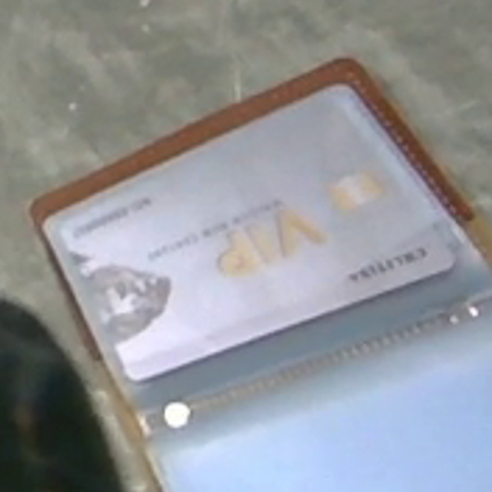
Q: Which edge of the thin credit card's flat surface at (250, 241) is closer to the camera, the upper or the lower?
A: Lower
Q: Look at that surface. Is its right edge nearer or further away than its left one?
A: Nearer
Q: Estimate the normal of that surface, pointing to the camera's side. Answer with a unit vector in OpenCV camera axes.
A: [-0.31, -0.31, -0.90]
